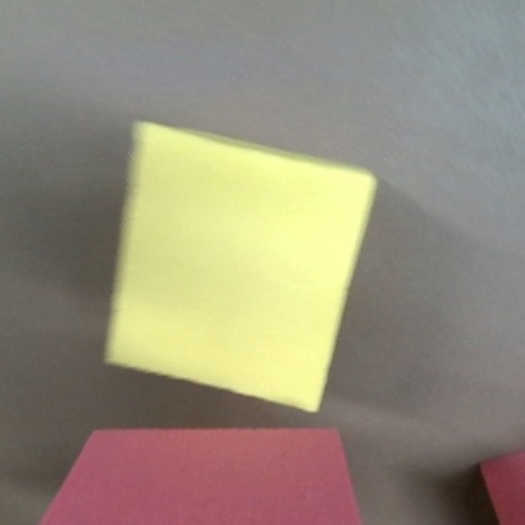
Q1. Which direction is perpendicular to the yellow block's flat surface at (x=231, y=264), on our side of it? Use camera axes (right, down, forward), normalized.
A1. [-0.14, 0.14, -0.98]

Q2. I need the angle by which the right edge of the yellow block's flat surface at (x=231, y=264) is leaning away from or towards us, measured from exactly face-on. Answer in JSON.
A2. {"direction": "towards", "degrees": 11}

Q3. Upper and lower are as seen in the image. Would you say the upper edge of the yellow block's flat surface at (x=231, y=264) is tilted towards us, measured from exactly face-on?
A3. Yes.

